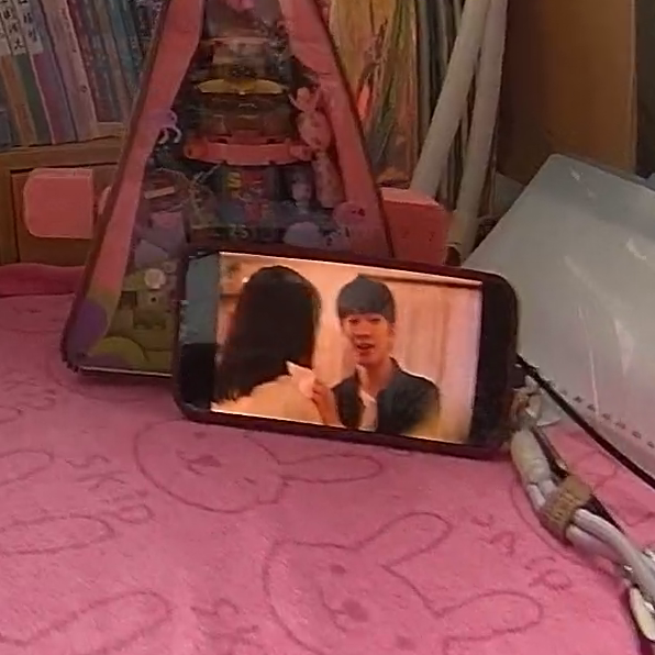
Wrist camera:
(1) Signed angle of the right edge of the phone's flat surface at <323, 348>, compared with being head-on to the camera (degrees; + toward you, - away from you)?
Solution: -4
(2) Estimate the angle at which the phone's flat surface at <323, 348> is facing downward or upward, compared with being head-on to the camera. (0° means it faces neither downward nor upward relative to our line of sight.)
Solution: Downward by 1°.
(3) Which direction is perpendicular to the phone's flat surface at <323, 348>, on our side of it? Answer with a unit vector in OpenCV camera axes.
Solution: [0.07, -0.01, -1.00]
